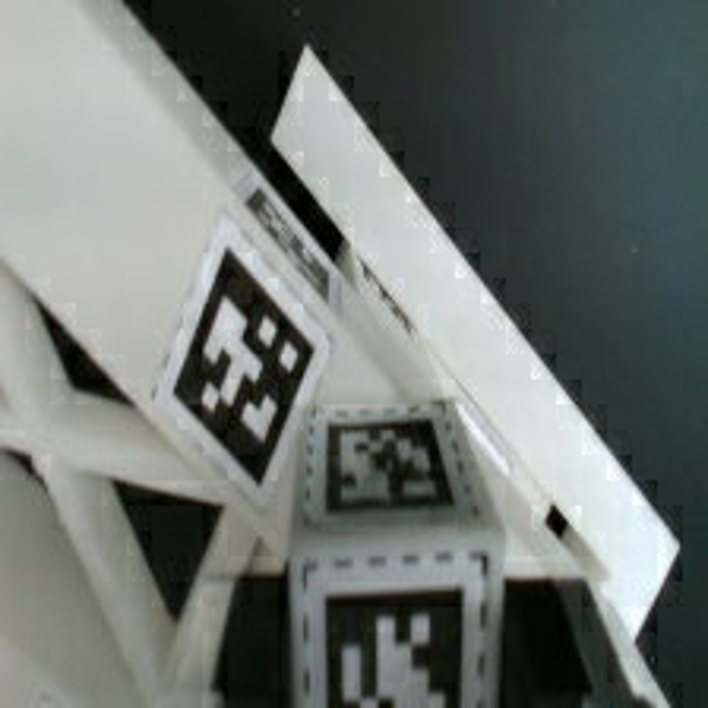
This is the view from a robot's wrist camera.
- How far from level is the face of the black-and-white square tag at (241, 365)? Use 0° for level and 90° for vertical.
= 0 degrees
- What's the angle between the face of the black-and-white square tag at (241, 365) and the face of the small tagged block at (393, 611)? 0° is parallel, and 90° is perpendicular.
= 2 degrees
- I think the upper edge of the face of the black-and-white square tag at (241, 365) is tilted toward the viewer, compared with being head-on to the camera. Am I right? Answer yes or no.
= yes
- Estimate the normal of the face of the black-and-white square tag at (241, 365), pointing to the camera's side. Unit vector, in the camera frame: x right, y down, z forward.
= (0.03, 0.27, -0.96)
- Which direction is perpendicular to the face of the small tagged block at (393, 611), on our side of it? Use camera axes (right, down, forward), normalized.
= (0.06, 0.28, -0.96)
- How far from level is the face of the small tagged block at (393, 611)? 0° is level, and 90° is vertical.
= 2 degrees
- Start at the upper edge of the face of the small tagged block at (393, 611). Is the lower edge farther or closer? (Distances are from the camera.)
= farther
